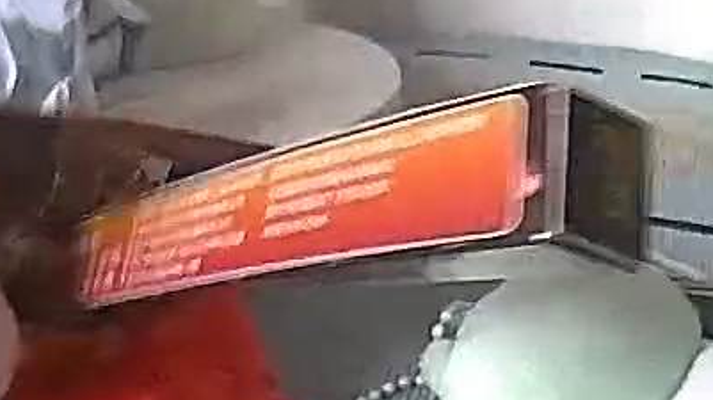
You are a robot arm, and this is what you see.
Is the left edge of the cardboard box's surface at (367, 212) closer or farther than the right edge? farther
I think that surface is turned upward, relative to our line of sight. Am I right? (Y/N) Y
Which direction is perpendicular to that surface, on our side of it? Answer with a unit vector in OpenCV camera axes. (-0.72, -0.30, -0.63)
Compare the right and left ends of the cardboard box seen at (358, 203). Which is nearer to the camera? the right end
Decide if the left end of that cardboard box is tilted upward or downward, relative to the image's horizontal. downward
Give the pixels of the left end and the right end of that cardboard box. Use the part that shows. (68, 264) and (652, 166)
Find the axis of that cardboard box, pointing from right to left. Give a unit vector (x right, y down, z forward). (-0.69, 0.13, 0.71)
